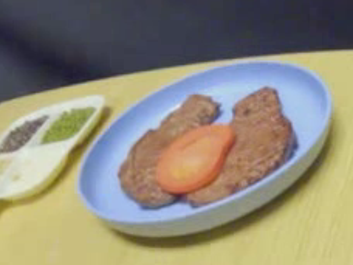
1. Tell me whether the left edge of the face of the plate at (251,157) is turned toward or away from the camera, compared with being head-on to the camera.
away
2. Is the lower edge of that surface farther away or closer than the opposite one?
closer
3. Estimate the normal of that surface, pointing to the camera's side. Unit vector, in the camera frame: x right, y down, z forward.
x=-0.35, y=-0.78, z=-0.52
